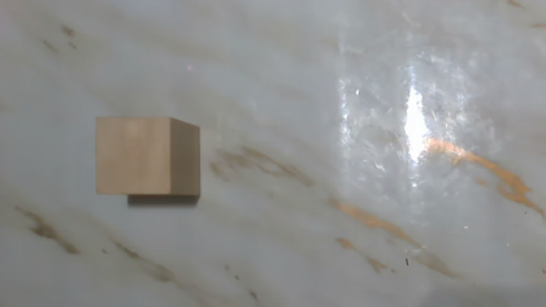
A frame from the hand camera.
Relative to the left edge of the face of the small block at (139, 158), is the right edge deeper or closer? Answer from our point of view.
Closer.
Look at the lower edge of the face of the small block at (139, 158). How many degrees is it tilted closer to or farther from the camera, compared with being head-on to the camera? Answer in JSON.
{"direction": "closer", "degrees": 6}
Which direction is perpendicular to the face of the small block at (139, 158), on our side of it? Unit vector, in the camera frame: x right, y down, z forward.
[-0.28, -0.11, -0.95]
